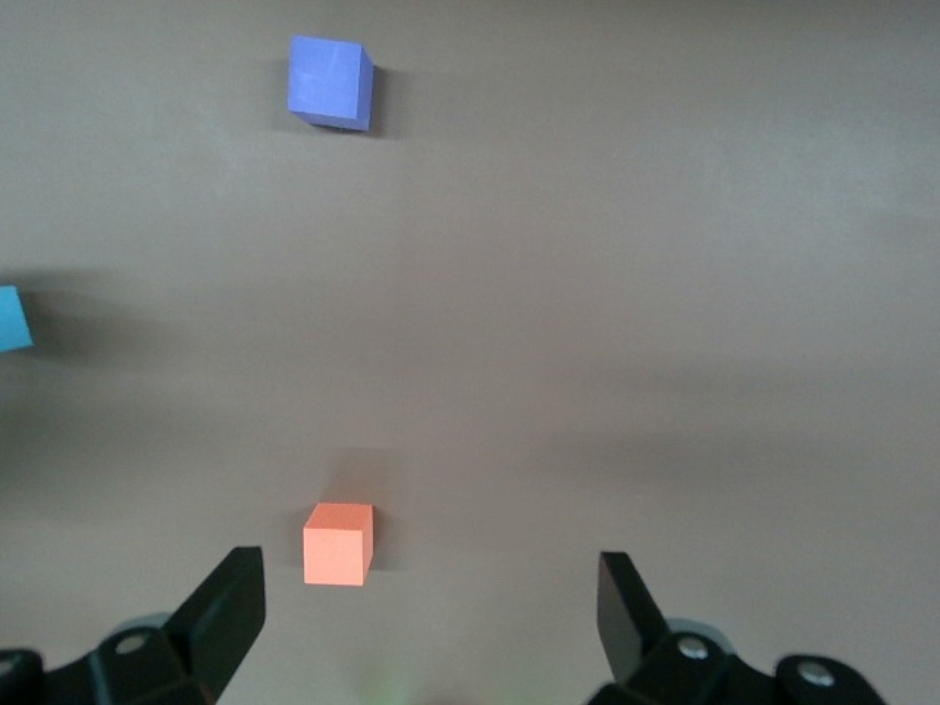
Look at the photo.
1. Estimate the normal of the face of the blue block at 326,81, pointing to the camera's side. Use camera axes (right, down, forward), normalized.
x=-0.03, y=0.30, z=-0.95
